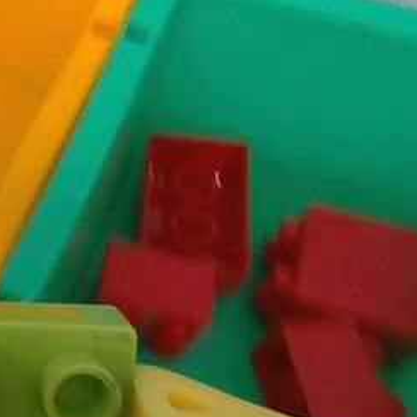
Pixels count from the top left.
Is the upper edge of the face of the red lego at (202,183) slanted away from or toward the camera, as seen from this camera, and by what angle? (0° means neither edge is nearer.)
23 deg away from the camera.
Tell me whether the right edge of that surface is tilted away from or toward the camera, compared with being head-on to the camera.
Away from the camera.
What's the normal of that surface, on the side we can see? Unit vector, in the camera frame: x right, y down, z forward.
[0.20, -0.35, -0.91]
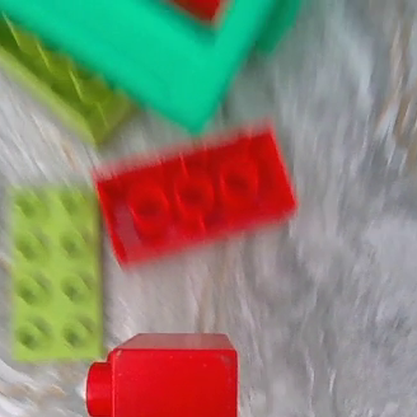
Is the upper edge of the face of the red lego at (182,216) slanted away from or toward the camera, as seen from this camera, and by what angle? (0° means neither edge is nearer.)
13 deg away from the camera.
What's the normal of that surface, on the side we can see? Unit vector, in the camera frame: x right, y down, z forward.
[0.06, -0.24, -0.97]
